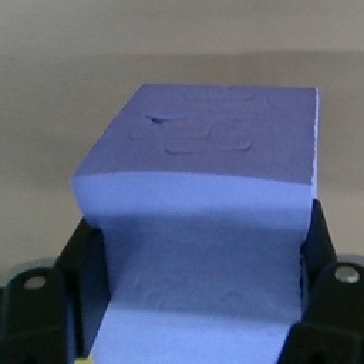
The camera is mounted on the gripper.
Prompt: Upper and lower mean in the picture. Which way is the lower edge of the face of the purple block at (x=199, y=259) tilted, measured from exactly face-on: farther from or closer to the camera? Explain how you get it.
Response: Normal (right, down, forward): x=-0.23, y=0.50, z=-0.84
Result: farther from the camera

